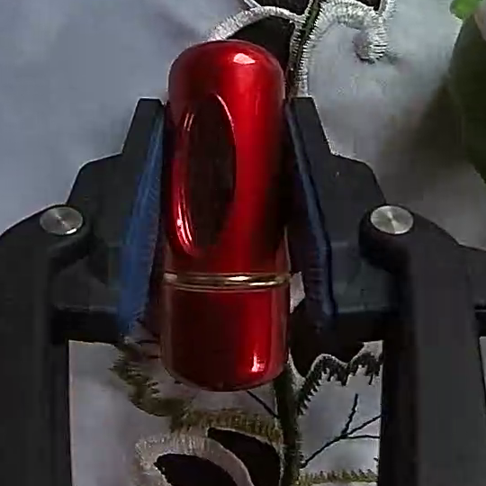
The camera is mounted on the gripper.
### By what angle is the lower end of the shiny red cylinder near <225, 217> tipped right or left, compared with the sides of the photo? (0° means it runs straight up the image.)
1 deg left

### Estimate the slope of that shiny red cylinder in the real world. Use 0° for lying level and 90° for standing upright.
2 deg

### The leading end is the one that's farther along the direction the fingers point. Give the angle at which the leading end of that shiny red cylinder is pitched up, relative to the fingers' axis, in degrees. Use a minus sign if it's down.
52

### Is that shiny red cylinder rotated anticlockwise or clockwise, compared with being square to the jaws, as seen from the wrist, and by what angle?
1 deg clockwise

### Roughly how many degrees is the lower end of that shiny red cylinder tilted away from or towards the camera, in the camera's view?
3 deg away

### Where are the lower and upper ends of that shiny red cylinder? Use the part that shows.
<222, 392> and <228, 40>

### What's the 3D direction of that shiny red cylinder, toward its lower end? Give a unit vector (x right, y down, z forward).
[-0.01, 1.00, 0.09]

